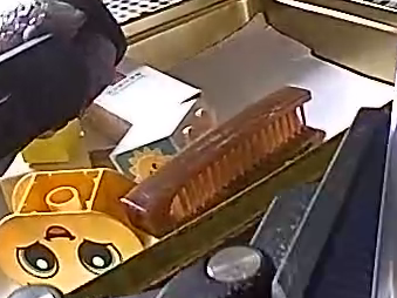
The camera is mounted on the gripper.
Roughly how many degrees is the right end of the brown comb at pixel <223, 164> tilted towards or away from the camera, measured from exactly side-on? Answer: 35 degrees away from the camera.
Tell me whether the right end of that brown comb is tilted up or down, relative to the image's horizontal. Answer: Up.
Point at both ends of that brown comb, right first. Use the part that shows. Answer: <315, 103> and <132, 223>
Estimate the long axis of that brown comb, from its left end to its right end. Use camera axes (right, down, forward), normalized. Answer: x=0.72, y=-0.44, z=0.54
